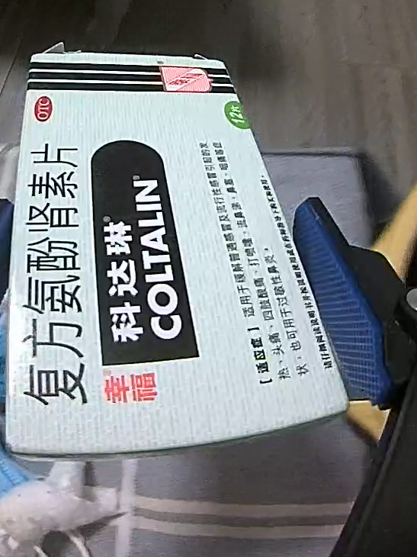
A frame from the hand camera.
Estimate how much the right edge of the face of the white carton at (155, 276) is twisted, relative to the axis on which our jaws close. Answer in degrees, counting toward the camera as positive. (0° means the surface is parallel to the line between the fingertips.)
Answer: -6
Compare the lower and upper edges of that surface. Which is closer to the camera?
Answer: Lower
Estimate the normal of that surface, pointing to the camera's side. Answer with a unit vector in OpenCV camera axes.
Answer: [0.19, -0.45, -0.88]
